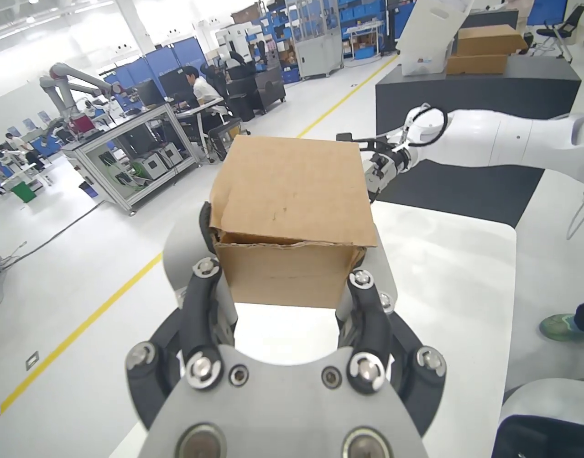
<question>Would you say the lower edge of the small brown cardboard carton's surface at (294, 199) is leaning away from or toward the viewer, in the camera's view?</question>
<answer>toward</answer>
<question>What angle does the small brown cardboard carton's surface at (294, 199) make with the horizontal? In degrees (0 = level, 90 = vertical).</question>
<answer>21°</answer>
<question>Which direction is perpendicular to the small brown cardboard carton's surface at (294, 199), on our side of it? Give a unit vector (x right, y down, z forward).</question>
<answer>x=0.03, y=-0.56, z=-0.83</answer>
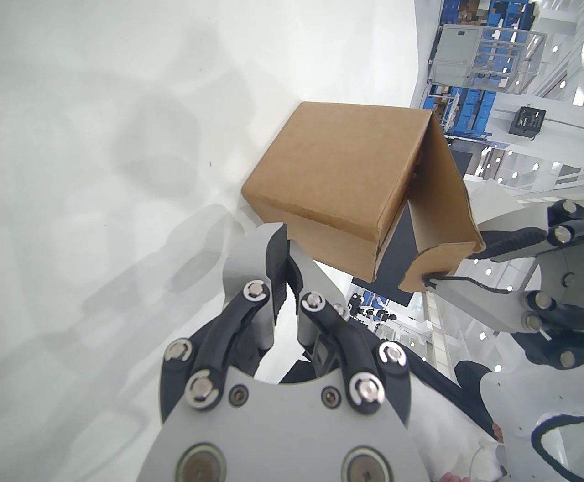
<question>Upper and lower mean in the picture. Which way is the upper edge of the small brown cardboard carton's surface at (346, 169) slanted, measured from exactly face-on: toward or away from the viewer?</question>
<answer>away</answer>
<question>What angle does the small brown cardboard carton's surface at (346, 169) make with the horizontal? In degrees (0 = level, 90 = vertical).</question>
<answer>86°</answer>
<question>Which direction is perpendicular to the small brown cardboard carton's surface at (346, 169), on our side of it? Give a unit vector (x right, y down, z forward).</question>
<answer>x=-0.23, y=-0.43, z=-0.88</answer>
